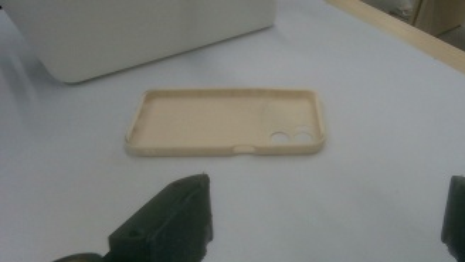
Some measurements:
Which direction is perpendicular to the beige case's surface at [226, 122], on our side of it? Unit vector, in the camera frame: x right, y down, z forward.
(-0.09, -0.73, -0.68)
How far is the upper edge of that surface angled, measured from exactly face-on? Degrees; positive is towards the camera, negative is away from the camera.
-49
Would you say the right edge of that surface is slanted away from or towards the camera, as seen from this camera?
Towards
